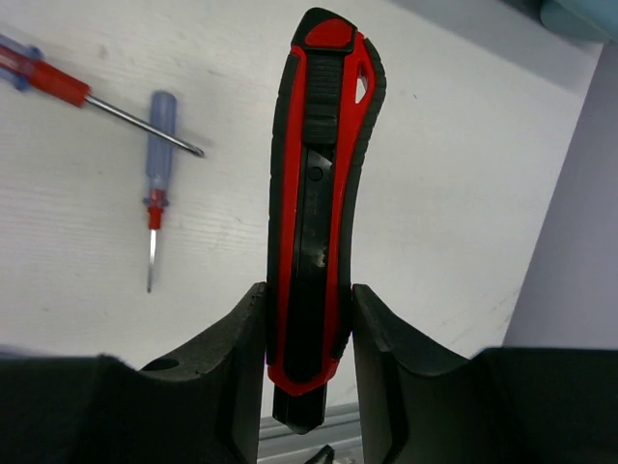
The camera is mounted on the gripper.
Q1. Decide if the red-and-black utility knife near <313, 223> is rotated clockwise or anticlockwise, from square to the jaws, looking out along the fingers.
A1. clockwise

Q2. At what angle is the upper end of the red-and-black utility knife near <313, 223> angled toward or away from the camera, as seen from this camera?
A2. 6 deg toward

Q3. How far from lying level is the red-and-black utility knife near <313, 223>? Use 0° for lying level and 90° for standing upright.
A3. 8 deg

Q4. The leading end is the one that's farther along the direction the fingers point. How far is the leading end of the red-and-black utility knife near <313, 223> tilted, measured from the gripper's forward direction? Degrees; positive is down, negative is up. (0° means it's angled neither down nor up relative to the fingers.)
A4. -48

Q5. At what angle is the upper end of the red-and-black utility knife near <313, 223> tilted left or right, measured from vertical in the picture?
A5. 6 deg right

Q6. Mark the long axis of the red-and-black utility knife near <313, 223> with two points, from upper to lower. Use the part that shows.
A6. <335, 9> and <293, 432>

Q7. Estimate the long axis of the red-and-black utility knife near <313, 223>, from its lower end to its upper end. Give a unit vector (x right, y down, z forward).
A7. [0.10, -0.99, -0.10]

